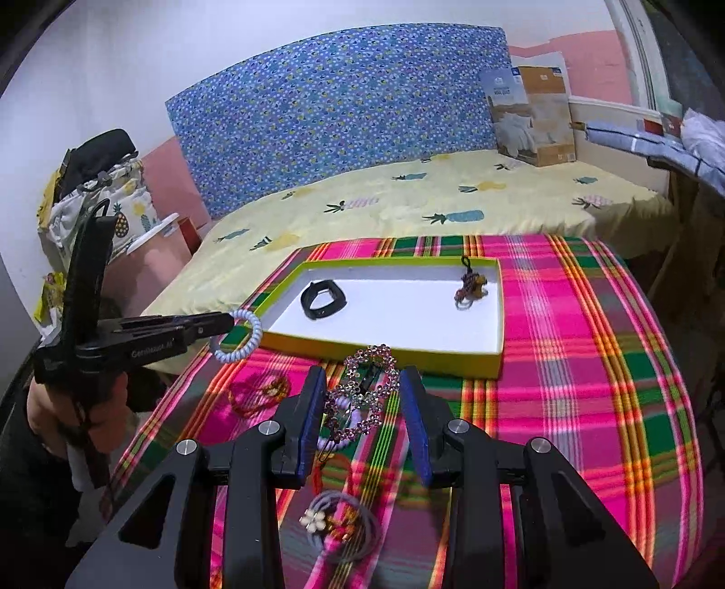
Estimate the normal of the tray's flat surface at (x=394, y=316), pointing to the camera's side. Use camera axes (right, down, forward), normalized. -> [-0.23, -0.80, -0.56]
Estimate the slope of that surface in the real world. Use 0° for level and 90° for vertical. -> 0 deg.
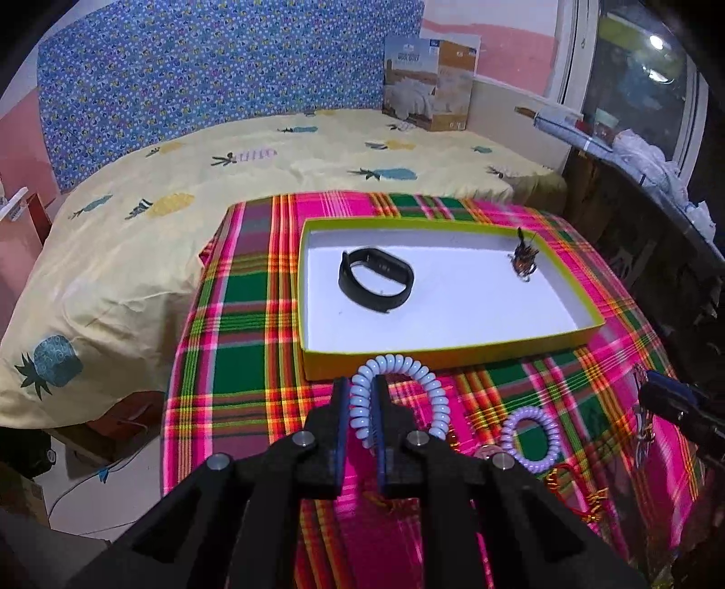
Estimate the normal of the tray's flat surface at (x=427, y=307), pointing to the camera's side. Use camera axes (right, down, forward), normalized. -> [0.10, -0.70, -0.71]
